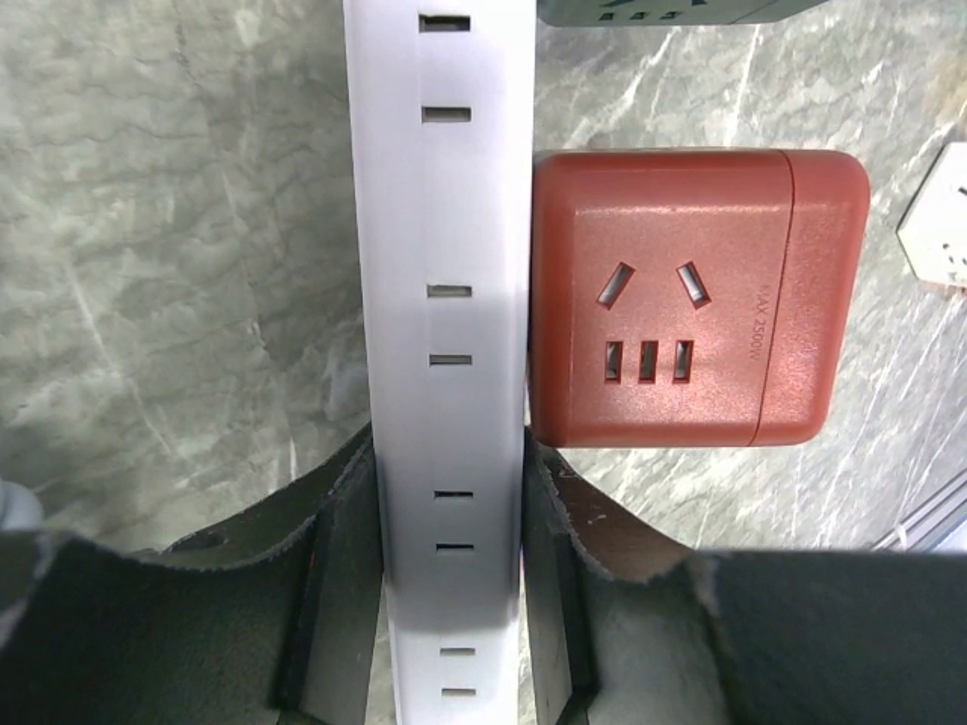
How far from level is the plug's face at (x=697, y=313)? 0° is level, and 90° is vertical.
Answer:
32 deg
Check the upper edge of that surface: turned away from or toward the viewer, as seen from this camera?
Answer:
toward
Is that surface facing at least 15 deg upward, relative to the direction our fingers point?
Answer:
yes
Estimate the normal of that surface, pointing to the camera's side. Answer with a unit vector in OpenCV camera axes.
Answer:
(0.01, 0.34, -0.94)
